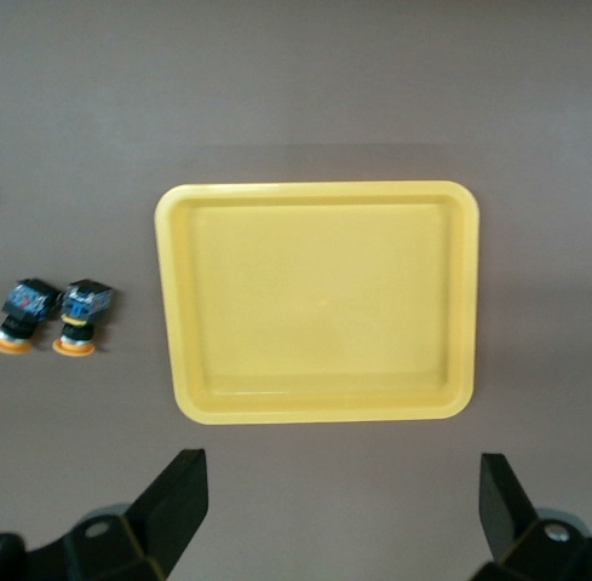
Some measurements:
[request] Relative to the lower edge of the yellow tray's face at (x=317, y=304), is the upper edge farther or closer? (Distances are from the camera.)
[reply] Closer
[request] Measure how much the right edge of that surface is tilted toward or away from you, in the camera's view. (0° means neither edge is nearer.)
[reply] Toward me by 6 degrees
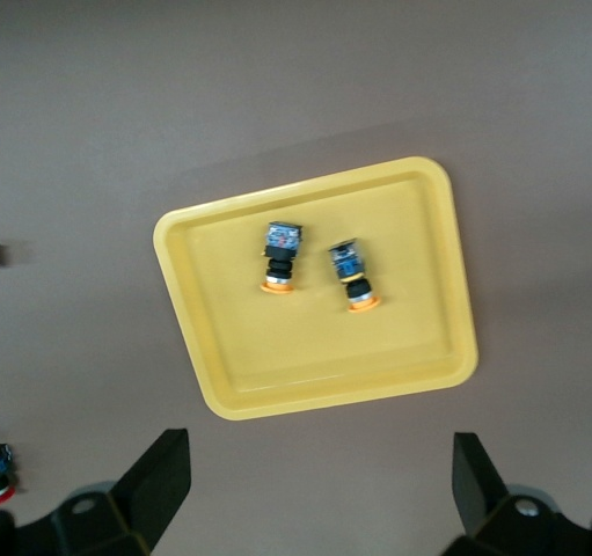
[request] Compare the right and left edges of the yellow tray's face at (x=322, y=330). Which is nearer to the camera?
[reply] The right edge
